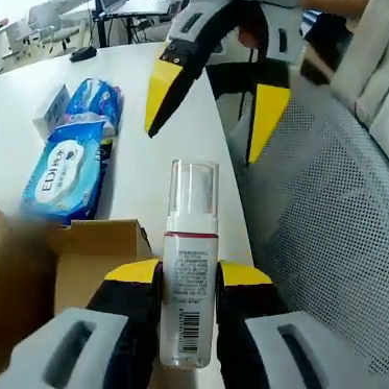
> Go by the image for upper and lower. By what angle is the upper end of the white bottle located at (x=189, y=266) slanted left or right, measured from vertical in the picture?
4° right
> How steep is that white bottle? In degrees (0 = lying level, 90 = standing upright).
15°
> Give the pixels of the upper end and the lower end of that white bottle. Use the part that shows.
(x=195, y=161) and (x=182, y=368)
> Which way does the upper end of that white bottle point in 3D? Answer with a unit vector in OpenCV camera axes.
[0.05, -0.96, 0.28]
